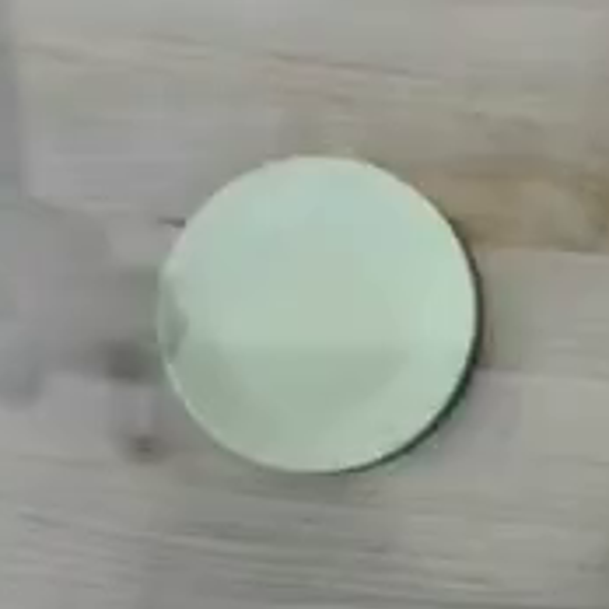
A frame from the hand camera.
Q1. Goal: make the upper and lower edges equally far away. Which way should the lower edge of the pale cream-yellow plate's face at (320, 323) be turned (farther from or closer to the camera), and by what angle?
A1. turn it 13° farther from the camera

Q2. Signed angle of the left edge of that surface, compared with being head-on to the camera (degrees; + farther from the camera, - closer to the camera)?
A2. 20

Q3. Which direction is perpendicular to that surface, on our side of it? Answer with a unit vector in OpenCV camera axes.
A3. x=-0.35, y=-0.22, z=-0.91

